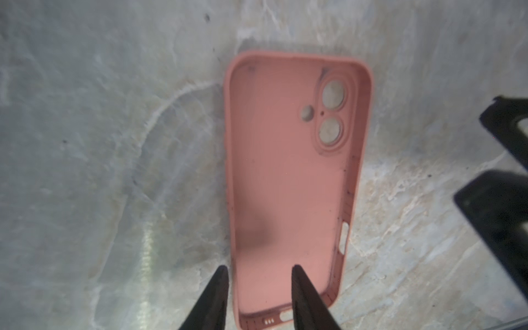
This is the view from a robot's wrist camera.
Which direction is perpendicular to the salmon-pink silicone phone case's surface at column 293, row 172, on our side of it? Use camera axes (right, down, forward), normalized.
x=0.30, y=0.25, z=-0.92
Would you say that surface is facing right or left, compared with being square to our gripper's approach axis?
right
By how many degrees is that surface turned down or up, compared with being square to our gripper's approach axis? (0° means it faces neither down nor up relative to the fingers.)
10 degrees up
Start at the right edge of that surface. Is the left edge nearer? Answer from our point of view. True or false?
true
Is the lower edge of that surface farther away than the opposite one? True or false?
true
